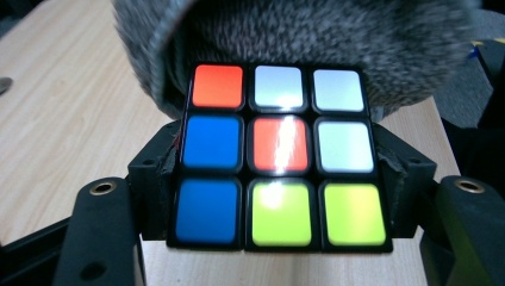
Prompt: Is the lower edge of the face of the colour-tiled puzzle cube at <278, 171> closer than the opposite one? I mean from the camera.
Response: Yes

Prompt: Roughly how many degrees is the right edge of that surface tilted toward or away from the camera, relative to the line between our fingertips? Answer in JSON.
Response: {"direction": "none", "degrees": 0}

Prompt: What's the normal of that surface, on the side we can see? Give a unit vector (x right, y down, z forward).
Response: x=0.00, y=-0.35, z=-0.94

